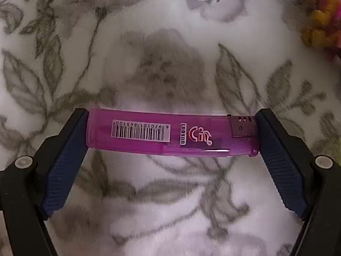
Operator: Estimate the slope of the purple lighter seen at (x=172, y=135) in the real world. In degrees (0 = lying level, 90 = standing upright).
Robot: 2 degrees.
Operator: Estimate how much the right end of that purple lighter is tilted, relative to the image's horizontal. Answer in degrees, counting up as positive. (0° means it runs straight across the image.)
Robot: -3
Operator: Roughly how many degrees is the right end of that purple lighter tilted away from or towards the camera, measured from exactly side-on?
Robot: Away from the camera by 1 degree.
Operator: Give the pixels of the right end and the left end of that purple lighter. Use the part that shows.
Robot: (x=258, y=136) and (x=86, y=127)
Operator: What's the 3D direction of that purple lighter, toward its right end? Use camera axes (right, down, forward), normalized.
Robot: [1.00, 0.06, 0.01]
